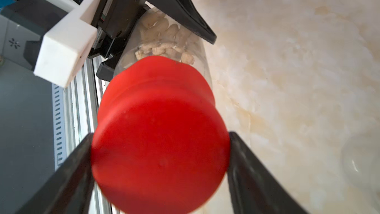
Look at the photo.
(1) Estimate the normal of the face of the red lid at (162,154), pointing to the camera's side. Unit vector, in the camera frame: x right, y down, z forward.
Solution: [0.18, 0.45, -0.88]
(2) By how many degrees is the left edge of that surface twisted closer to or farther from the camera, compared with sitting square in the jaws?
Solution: 2 degrees closer
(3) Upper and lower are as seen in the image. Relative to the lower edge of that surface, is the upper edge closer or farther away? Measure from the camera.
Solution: Closer
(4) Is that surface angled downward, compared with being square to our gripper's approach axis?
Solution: Nope
